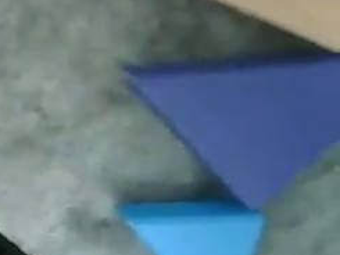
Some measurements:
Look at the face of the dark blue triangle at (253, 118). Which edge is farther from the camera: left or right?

The right edge.

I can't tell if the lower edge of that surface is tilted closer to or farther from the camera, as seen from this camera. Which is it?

Farther from the camera.

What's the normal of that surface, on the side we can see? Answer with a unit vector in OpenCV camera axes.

[0.43, 0.42, -0.80]

